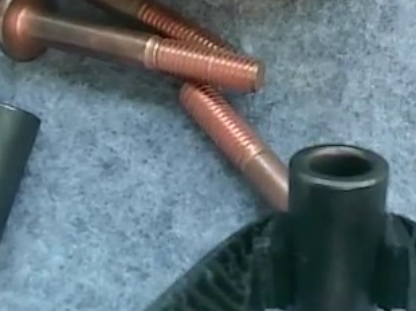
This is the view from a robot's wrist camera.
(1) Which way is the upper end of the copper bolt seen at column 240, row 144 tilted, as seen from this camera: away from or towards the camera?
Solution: away from the camera
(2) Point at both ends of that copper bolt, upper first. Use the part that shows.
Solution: column 187, row 83 and column 292, row 203
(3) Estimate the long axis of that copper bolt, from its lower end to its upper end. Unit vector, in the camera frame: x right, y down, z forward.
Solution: [-0.59, -0.71, 0.38]
